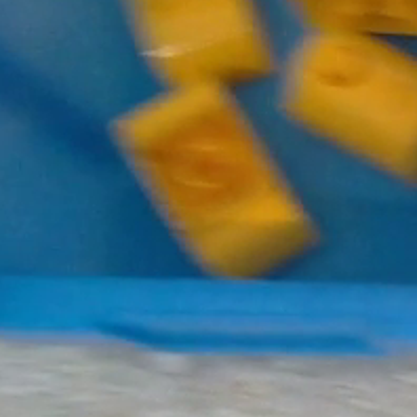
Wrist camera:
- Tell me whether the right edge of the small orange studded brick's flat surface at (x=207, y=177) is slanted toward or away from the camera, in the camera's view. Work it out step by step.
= Normal (right, down, forward): [-0.33, -0.24, -0.91]
Result: Toward.
